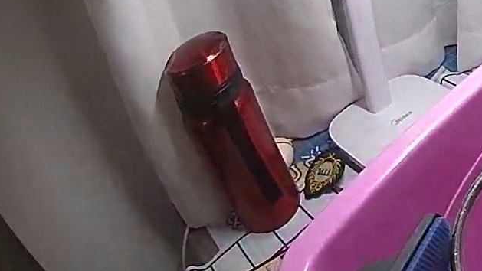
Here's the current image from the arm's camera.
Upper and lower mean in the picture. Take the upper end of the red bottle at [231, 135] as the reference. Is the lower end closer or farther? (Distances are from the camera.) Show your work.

Ends: lower [280, 228]; upper [191, 38]
Axis, upper to lower (right, down, forward): x=0.41, y=0.79, z=0.45
Result: farther

